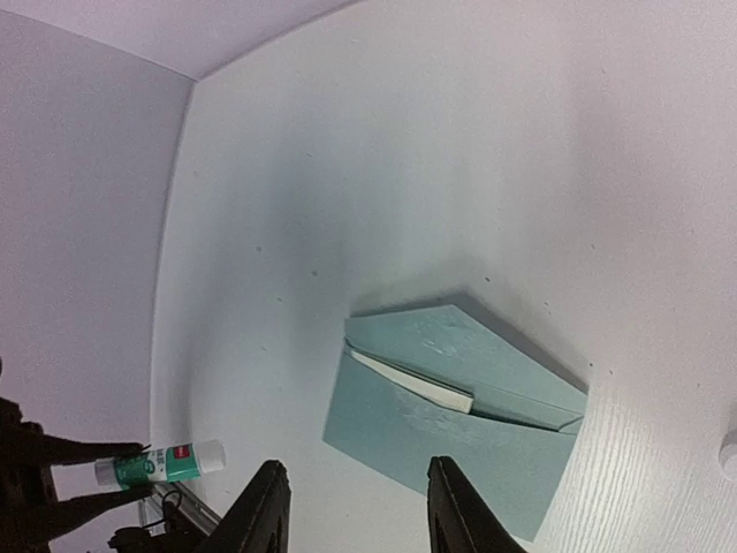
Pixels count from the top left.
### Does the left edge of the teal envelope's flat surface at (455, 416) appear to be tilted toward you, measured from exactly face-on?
no

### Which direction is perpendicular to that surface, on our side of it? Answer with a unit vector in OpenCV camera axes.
(-0.58, -0.11, -0.81)

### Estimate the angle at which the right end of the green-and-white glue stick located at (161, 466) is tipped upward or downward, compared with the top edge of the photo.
11° up

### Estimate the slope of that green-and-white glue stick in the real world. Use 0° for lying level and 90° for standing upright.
58°

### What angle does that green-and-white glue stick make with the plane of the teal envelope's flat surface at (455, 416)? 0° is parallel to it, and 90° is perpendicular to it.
58°

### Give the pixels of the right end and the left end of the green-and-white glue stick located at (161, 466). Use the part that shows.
(225, 452) and (96, 478)

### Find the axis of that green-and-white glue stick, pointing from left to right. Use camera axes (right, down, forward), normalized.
(0.89, -0.16, 0.43)

